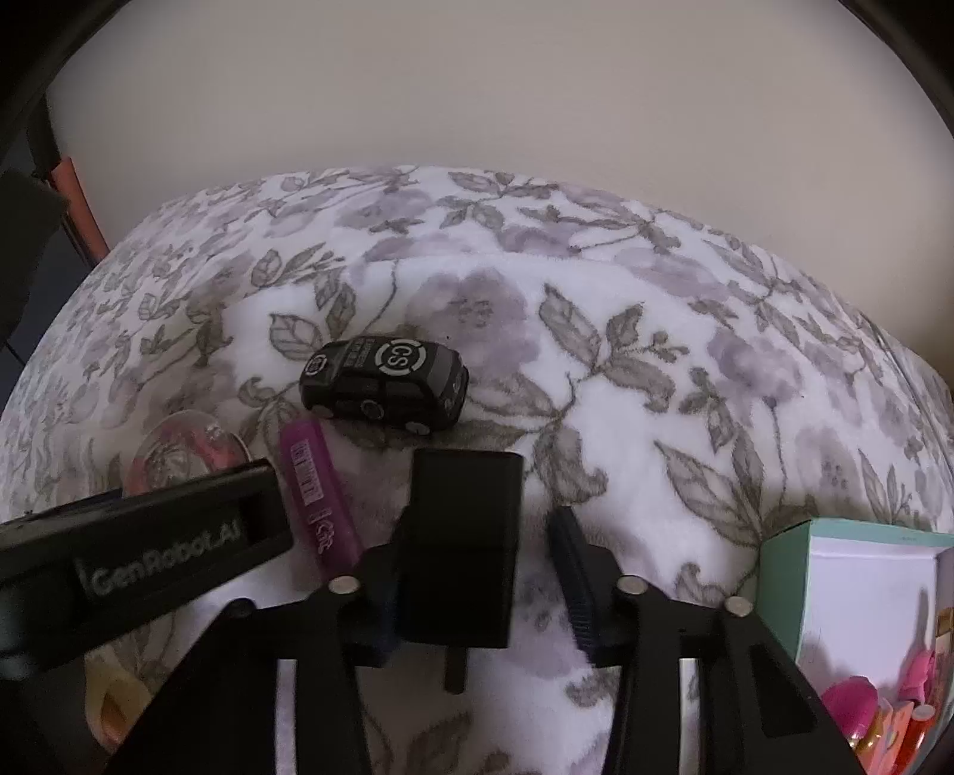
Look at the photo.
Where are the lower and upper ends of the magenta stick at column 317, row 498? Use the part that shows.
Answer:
column 346, row 574 and column 294, row 421
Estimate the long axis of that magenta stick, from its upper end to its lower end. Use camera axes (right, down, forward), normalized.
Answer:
x=0.48, y=0.70, z=-0.52
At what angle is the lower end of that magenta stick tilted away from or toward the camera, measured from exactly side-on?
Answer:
toward the camera by 28°
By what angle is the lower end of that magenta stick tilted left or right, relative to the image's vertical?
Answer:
right by 19°
